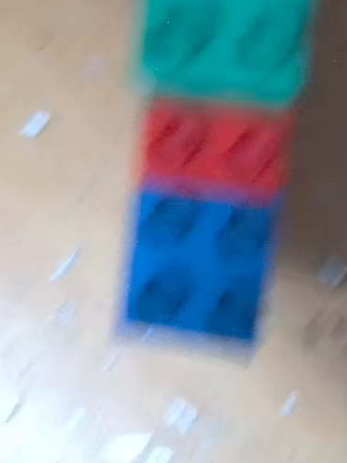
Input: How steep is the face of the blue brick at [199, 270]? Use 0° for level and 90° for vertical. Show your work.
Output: Normal (right, down, forward): x=-0.08, y=0.01, z=-1.00
Up: x=-0.09, y=0.00, z=-1.00
Result: 1°
